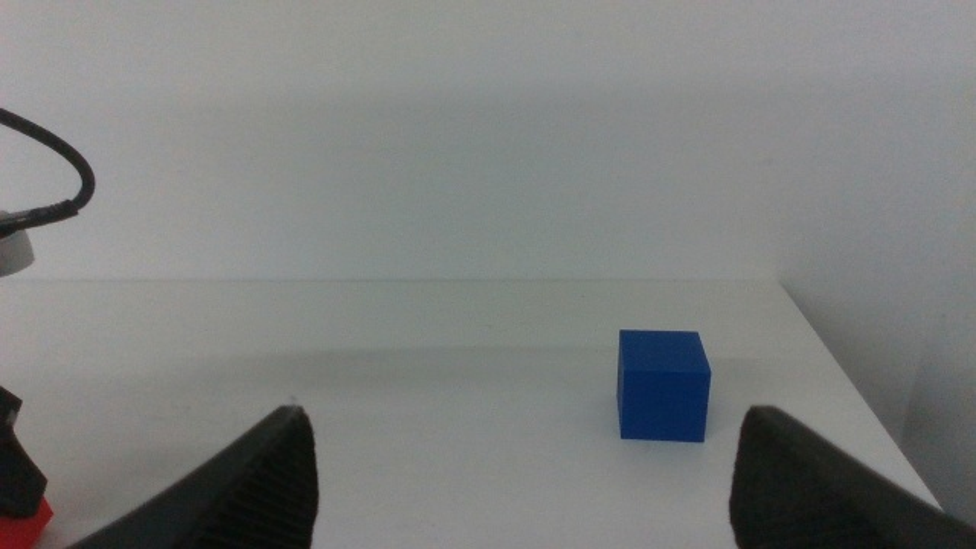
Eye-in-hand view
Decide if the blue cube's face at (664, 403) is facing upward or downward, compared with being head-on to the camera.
down

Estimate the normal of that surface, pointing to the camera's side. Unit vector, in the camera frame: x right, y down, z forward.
(-0.12, 0.40, -0.91)

